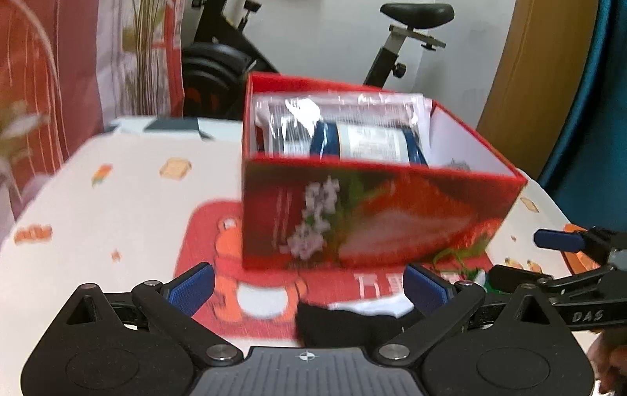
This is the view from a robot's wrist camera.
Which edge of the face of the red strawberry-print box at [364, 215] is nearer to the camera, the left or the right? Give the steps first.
Normal (right, down, forward): [0.16, 0.63, -0.76]
Result: the left edge
